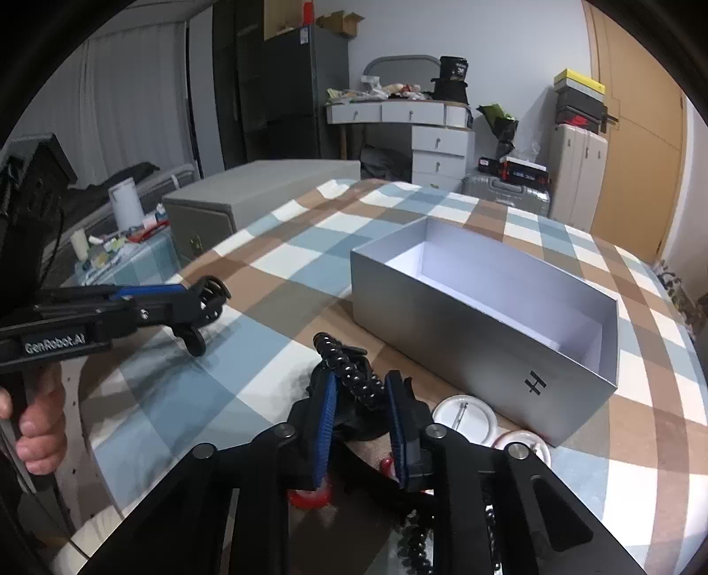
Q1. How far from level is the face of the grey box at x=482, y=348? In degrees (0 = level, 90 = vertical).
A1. 89°.

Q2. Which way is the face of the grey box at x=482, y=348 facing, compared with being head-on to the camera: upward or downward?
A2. Down.

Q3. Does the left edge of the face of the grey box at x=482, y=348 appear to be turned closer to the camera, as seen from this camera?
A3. No.

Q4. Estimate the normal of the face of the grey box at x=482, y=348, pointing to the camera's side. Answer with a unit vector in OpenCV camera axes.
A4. x=-0.72, y=0.41, z=-0.56

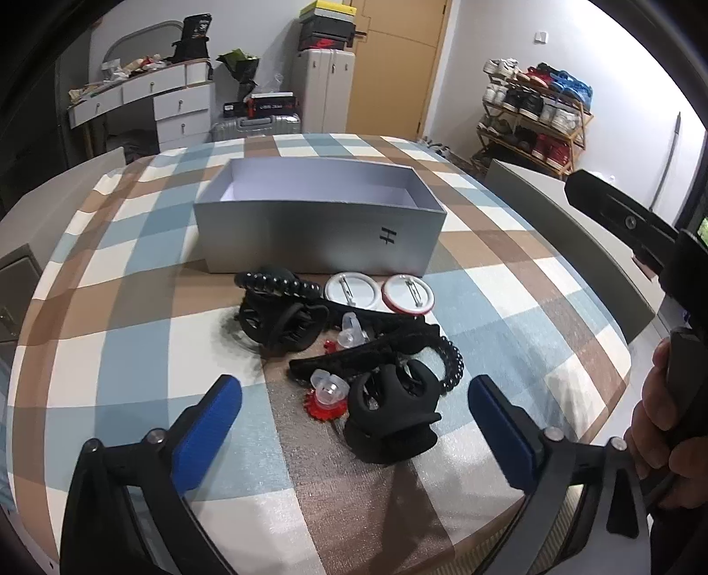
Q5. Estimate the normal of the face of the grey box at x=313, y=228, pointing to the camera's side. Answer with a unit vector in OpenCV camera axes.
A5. x=0.10, y=0.70, z=-0.71

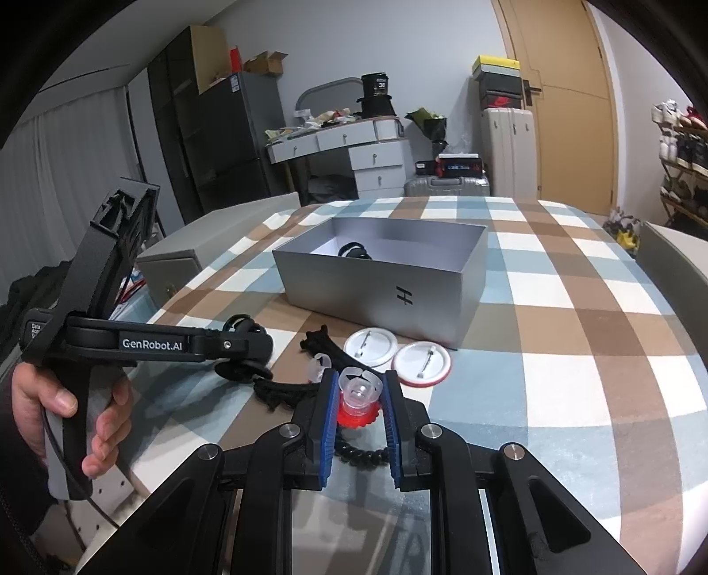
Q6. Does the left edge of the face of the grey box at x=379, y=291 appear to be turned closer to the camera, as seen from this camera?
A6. No.

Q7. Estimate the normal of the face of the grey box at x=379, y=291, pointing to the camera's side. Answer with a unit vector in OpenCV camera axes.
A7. x=-0.56, y=0.49, z=-0.66

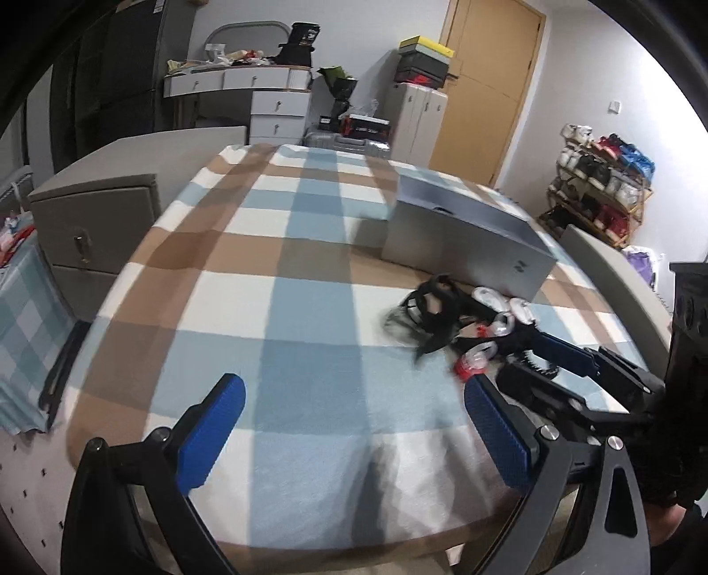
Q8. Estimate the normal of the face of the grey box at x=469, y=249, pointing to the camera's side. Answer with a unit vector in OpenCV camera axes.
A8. x=-0.16, y=0.60, z=-0.78

